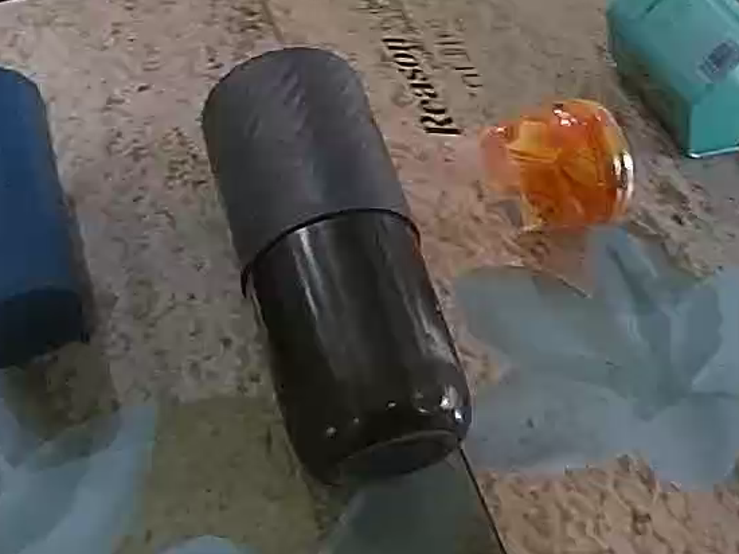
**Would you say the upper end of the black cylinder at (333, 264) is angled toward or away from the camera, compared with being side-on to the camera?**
away from the camera

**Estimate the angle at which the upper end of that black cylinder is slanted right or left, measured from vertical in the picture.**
left by 16 degrees

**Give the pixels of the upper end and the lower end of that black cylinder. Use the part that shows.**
(271, 52) and (396, 477)

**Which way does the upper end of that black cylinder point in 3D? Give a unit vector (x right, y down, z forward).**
[-0.27, -0.86, 0.43]

